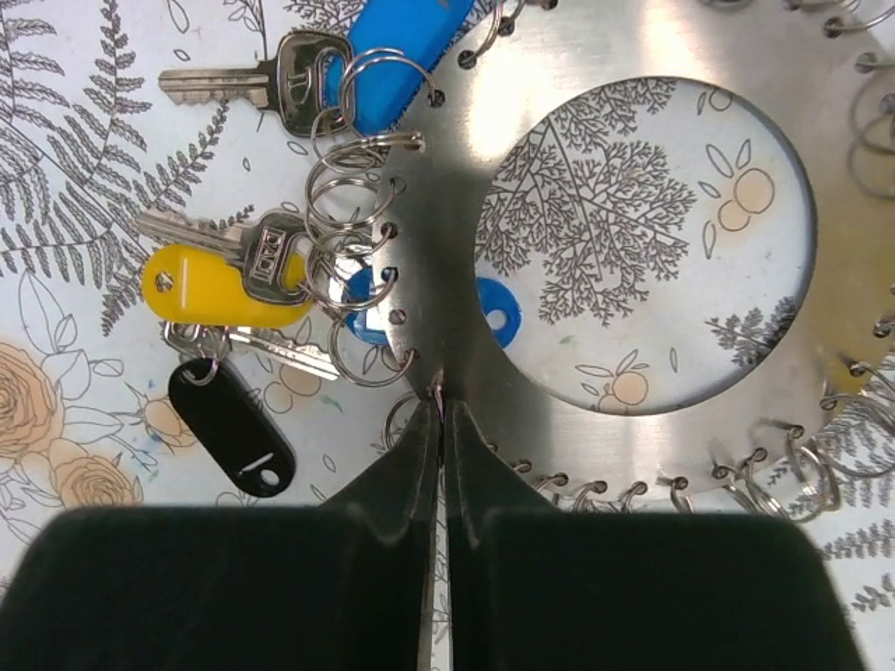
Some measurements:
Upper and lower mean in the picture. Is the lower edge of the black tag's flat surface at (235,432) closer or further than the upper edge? further
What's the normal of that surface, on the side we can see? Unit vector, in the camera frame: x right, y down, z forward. (-0.01, 0.26, -0.97)
